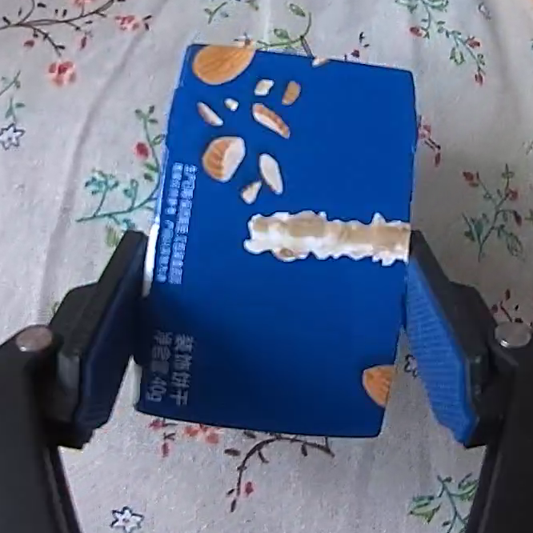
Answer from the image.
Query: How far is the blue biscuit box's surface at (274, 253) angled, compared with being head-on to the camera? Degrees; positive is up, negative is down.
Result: 3
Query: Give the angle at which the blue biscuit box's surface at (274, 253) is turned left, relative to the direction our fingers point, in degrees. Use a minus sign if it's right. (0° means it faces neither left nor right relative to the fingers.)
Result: -2
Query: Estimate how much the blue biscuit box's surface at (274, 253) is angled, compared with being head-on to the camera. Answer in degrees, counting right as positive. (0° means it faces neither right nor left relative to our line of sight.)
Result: 3
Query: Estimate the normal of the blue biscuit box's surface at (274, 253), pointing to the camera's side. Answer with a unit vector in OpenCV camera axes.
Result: x=0.04, y=-0.03, z=-1.00
